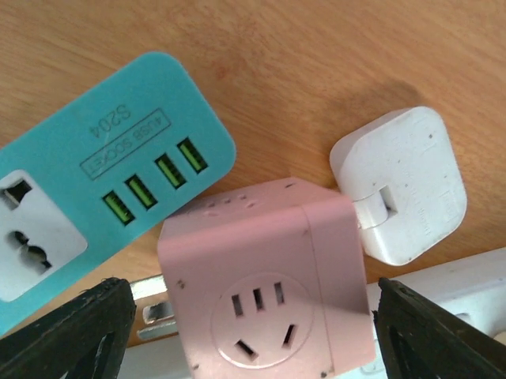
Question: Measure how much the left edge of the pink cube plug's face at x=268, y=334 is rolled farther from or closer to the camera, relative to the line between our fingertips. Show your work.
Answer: Normal (right, down, forward): [0.18, 0.15, -0.97]
Line between the fingertips: [1.00, 0.01, -0.01]
Result: 11 degrees closer to the camera

